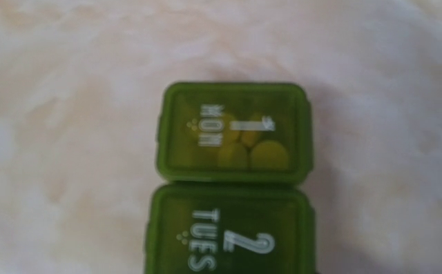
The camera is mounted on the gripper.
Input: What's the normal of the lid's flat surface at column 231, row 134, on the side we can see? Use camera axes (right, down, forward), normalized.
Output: x=-0.07, y=-0.34, z=-0.94
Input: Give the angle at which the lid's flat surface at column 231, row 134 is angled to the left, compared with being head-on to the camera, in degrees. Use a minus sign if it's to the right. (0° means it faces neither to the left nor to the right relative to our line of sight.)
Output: 3
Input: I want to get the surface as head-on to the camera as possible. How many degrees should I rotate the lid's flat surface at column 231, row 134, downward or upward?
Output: Turn it 20° down.
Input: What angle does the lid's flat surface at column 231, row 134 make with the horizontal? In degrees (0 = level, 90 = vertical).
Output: 3°.
